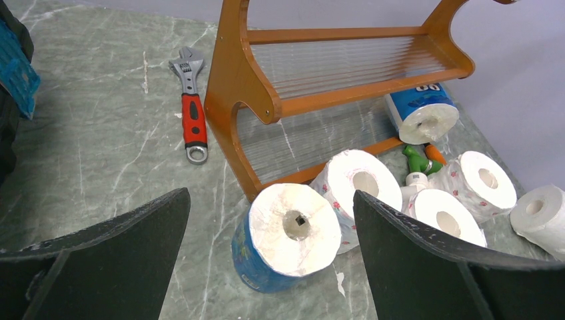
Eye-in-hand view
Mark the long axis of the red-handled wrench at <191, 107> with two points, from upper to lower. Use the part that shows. <183, 46> and <199, 164>
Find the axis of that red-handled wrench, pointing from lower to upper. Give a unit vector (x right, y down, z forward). (-0.25, -0.84, 0.47)
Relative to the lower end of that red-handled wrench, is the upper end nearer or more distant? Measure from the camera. more distant
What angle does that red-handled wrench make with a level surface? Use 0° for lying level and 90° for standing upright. 0°
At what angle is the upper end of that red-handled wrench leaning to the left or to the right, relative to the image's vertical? left by 8°
